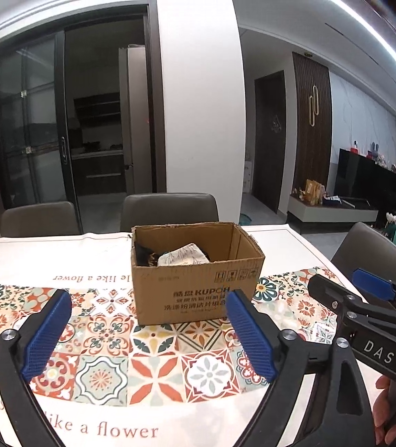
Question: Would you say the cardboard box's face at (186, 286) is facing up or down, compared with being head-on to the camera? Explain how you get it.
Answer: Normal (right, down, forward): x=0.23, y=0.43, z=-0.87
Result: Down.

